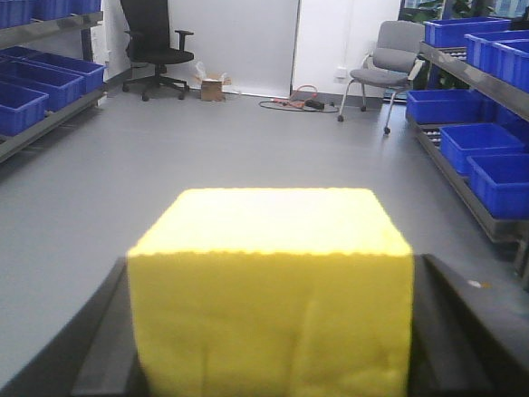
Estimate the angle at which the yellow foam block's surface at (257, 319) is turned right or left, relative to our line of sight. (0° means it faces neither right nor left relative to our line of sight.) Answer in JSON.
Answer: {"direction": "left", "degrees": 4}
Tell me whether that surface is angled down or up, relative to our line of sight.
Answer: Down.
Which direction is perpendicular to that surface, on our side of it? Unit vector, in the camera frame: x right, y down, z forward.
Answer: (-0.04, 0.37, -0.93)
